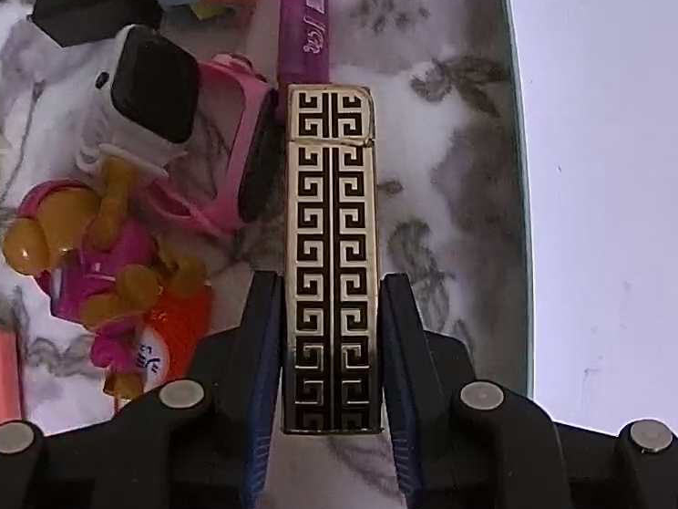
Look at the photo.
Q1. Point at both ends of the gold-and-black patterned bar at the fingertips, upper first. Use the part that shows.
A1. (332, 82) and (328, 435)

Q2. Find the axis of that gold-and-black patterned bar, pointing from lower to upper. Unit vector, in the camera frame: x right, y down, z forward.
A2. x=0.00, y=-0.95, z=0.30

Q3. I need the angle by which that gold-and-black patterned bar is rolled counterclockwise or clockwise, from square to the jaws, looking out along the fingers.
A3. 1 deg clockwise

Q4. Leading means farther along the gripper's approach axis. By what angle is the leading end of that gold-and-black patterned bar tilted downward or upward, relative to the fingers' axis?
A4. 46 deg upward

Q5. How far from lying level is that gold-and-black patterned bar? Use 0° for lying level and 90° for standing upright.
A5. 7 deg

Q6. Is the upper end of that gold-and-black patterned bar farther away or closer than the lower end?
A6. farther away

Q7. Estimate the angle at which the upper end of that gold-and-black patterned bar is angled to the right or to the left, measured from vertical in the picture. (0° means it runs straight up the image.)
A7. 1 deg to the right

